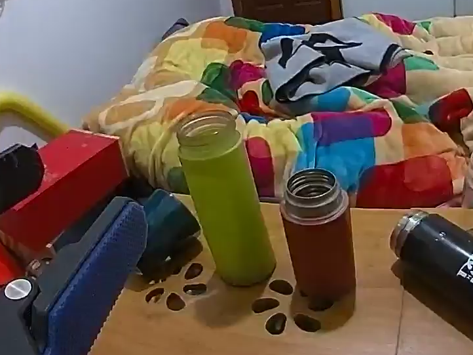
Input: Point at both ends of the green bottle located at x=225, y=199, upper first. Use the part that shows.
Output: x=204, y=112 and x=249, y=285
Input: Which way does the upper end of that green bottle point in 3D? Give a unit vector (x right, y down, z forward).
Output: (-0.19, -0.84, -0.51)
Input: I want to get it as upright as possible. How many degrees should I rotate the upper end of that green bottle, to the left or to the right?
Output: Turn it left by 2 deg.
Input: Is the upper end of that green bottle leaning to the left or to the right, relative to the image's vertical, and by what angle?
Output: Left by 15 deg.
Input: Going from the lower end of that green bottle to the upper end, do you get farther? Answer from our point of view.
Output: No.
